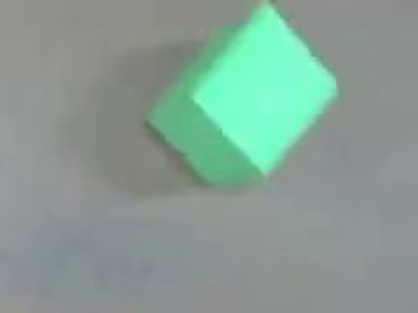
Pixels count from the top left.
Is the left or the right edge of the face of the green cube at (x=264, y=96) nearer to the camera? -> left
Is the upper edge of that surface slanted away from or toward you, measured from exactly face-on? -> away
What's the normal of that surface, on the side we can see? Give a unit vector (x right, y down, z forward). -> (0.47, -0.12, -0.87)
